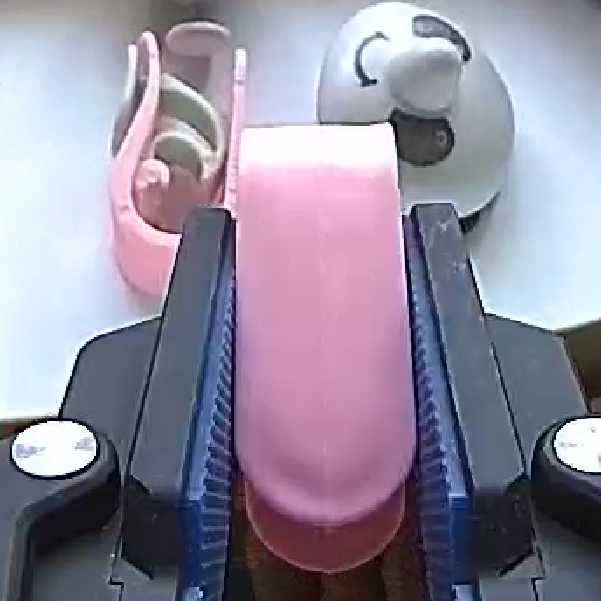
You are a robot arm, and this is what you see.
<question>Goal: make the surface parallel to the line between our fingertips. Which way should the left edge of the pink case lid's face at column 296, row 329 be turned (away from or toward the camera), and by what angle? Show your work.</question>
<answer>Normal (right, down, forward): [-0.02, -0.38, -0.93]
Line between the fingertips: [1.00, 0.00, 0.00]
Result: Turn it 1 deg toward the camera</answer>
